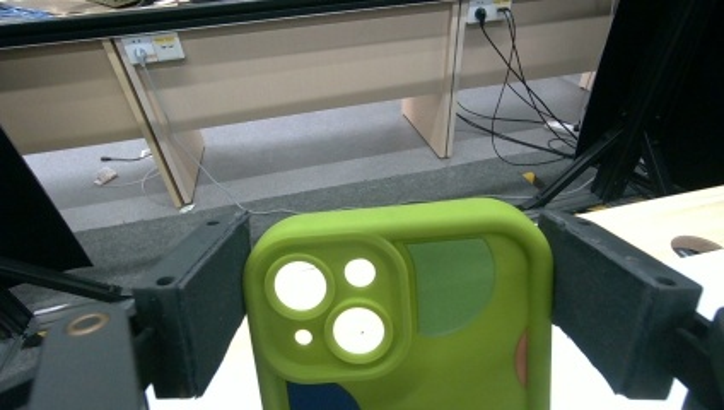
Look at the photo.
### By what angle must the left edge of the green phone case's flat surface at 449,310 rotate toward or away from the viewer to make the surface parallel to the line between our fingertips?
Turn it 2 degrees away from the viewer

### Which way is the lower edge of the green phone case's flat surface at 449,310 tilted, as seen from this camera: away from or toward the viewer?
Away

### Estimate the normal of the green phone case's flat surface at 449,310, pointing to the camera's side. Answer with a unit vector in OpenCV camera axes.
(0.04, 0.14, -0.99)

